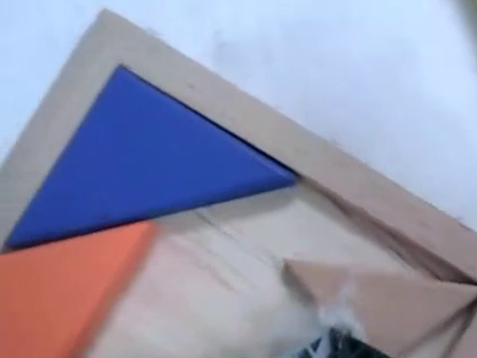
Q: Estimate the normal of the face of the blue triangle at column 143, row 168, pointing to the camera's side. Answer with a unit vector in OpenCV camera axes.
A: [-0.25, -0.17, -0.95]
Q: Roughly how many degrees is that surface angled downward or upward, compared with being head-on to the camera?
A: 11° up
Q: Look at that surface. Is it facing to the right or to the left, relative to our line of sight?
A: Left
